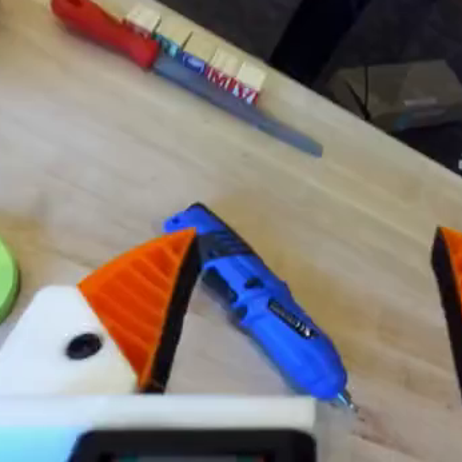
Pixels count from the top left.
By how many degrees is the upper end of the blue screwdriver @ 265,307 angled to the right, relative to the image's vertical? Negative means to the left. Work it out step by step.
Ends: upper 185,205; lower 349,414
Result: -38
